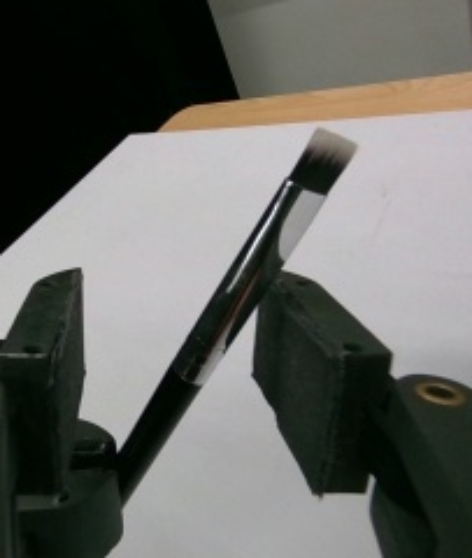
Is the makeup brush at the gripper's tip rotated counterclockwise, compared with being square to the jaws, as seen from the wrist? No.
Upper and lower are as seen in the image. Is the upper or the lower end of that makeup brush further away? Lower.
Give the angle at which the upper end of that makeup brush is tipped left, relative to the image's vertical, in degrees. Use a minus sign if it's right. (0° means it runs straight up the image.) -33
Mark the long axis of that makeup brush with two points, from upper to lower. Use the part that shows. column 341, row 136 and column 111, row 494
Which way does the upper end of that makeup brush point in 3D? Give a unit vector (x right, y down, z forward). [0.49, -0.80, -0.33]
